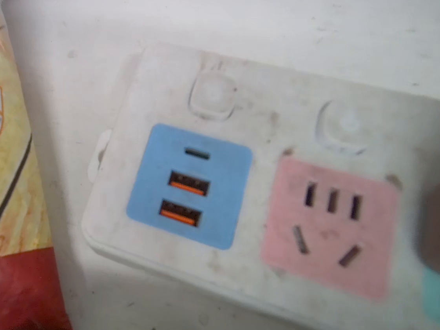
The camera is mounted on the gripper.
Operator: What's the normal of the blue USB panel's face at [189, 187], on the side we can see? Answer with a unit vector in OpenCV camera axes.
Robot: (0.27, -0.40, -0.87)
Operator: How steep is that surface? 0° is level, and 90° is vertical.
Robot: 1 degree
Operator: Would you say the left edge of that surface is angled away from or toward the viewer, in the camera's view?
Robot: Toward
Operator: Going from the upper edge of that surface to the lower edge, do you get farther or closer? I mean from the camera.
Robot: Closer
